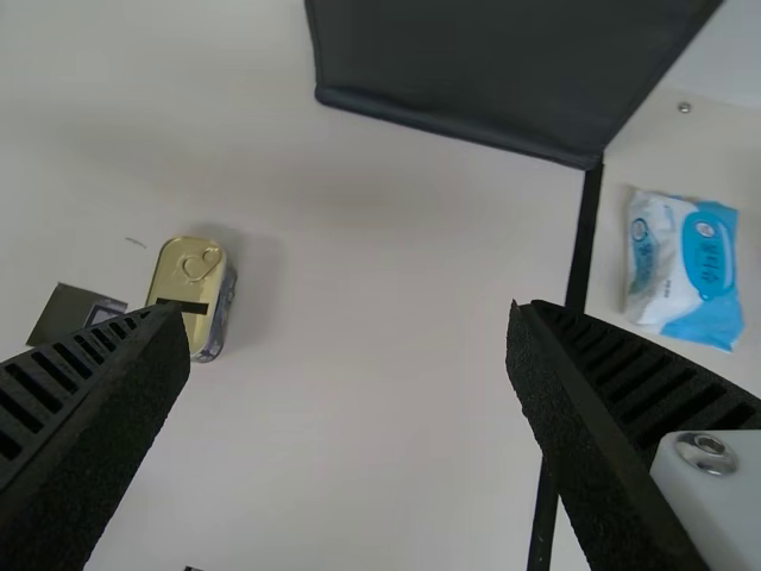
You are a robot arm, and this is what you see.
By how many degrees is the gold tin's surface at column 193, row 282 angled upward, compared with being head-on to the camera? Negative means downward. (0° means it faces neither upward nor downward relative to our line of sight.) 17
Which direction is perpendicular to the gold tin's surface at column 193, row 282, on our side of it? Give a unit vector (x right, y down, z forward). x=0.06, y=-0.28, z=-0.96
